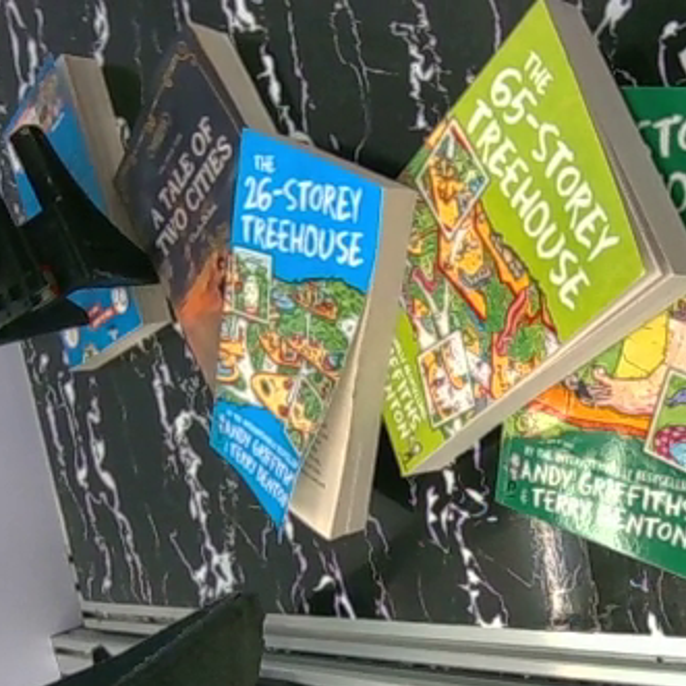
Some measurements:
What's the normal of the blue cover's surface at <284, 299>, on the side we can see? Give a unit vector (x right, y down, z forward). [-0.80, 0.03, -0.59]
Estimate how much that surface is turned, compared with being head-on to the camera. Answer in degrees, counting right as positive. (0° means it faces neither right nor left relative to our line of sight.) -57
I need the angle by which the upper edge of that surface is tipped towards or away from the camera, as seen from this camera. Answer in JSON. {"direction": "towards", "degrees": 1}
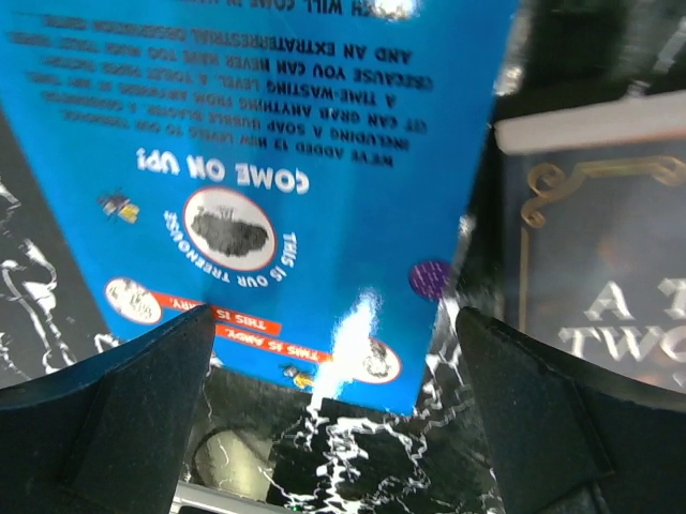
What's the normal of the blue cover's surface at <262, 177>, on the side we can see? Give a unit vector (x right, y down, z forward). [-0.25, 0.59, -0.77]
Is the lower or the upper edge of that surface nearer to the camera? Upper.
